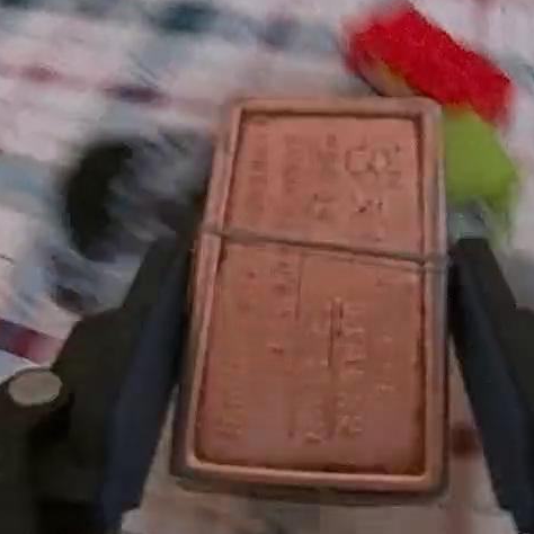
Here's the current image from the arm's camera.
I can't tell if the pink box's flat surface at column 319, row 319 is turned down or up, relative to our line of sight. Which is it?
Up.
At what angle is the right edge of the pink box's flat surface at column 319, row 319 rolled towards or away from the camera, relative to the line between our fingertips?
0 degrees.
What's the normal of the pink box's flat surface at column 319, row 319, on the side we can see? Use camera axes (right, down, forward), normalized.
[-0.05, -0.40, -0.92]
